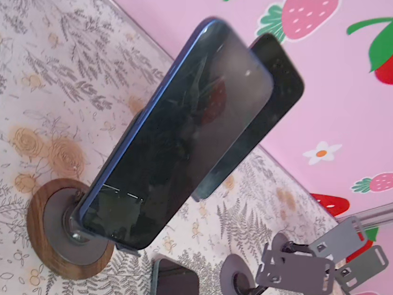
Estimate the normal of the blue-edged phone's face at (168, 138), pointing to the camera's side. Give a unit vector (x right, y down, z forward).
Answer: x=0.46, y=0.45, z=-0.76
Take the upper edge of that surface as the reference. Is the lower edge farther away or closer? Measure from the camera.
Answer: farther away
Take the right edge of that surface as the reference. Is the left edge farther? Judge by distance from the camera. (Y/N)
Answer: N
